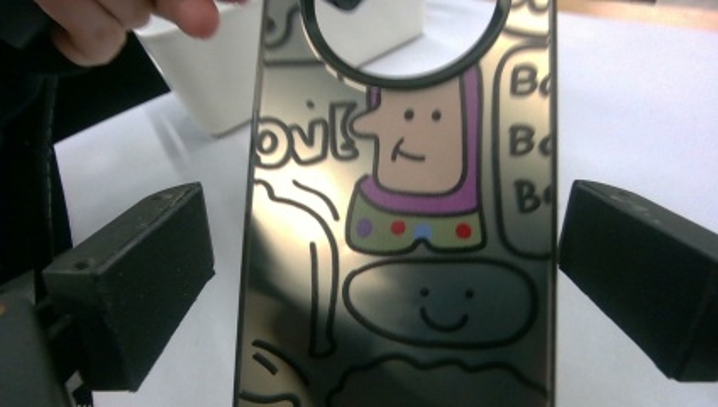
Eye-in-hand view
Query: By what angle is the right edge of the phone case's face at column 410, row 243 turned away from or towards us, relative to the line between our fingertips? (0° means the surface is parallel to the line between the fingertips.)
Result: 7° towards
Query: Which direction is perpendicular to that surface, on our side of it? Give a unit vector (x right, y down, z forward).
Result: [-0.11, -0.13, -0.99]
